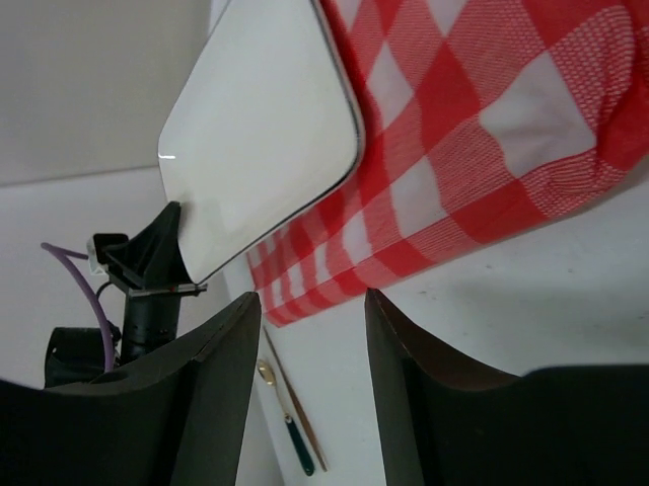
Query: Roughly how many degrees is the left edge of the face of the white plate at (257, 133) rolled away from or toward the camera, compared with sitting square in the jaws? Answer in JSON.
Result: {"direction": "away", "degrees": 48}
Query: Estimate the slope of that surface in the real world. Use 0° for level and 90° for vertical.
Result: 17 degrees
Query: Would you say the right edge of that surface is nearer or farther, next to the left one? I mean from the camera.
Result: Nearer
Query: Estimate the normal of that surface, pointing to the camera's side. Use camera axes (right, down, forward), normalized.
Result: [-0.75, 0.14, -0.64]
